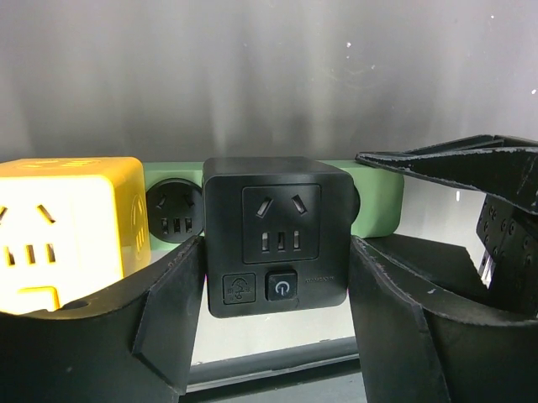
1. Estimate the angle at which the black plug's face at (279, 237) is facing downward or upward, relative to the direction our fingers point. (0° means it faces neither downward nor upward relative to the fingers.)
38° upward
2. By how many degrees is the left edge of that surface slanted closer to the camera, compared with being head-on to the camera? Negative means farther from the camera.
13
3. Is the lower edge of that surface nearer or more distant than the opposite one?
more distant
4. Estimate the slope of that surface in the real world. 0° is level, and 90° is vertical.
8°
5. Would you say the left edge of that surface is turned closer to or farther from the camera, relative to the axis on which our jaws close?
closer to the camera
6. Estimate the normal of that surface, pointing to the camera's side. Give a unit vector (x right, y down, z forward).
[0.19, 0.19, -0.96]
